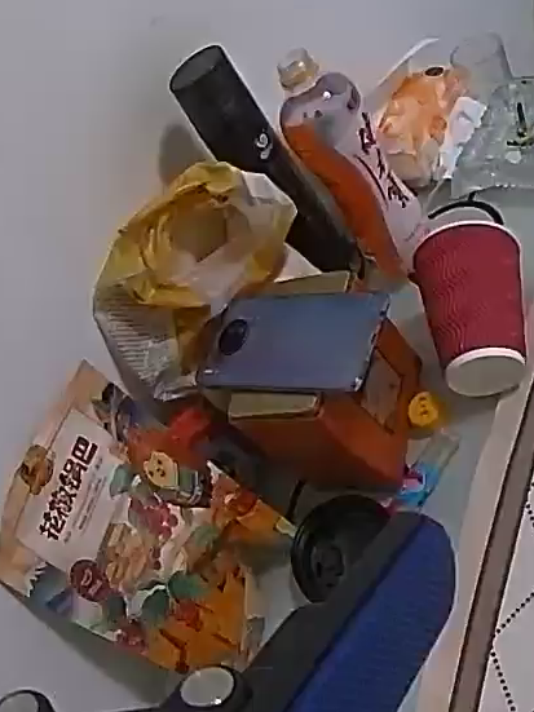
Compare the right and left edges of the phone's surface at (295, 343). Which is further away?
Left.
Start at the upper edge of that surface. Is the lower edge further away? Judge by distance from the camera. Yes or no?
No.
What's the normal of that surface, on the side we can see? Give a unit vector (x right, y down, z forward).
x=-0.58, y=-0.52, z=-0.63
